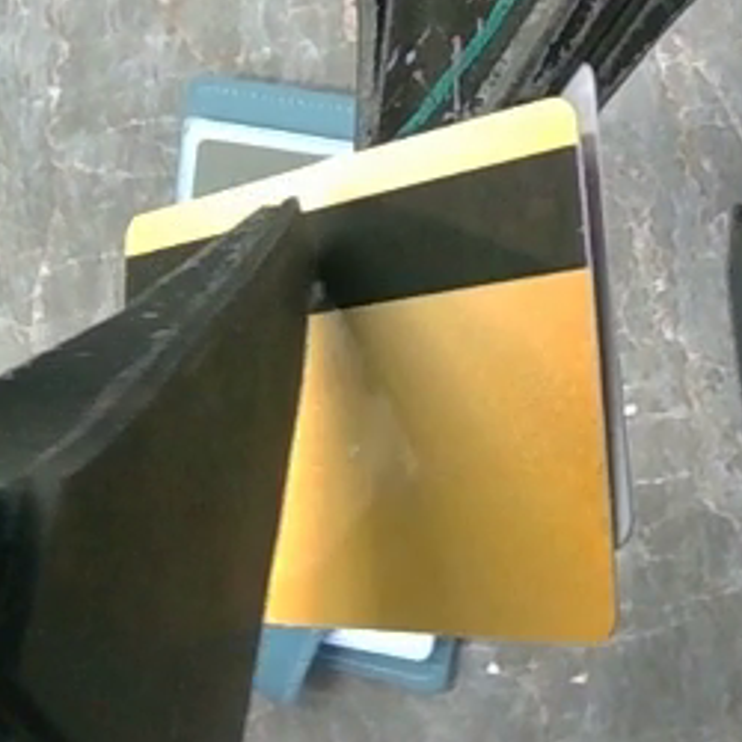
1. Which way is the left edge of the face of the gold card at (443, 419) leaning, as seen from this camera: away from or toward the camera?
Away.
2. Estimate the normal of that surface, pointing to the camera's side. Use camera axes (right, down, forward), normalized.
[-0.65, -0.01, -0.76]
